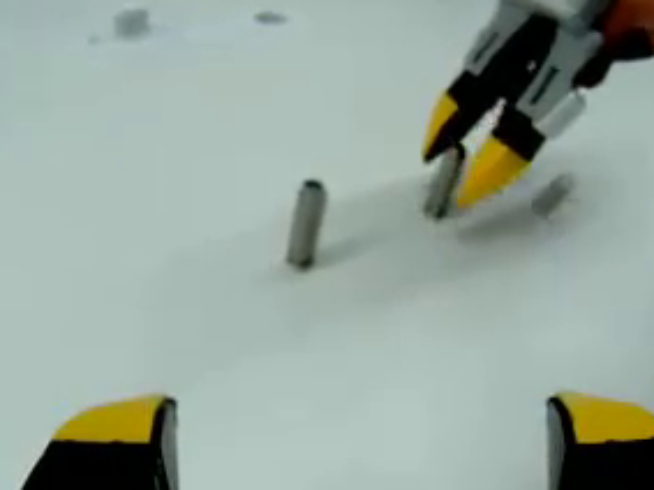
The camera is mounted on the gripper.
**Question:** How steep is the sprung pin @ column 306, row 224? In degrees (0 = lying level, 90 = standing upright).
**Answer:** 88 degrees

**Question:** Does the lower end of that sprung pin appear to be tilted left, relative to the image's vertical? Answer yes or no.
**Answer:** yes

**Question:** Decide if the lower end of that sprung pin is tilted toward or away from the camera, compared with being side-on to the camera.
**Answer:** away from the camera

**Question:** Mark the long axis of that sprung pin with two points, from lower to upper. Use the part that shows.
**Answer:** column 297, row 268 and column 315, row 179

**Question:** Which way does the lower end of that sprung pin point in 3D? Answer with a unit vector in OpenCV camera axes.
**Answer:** (-0.18, 0.70, 0.69)

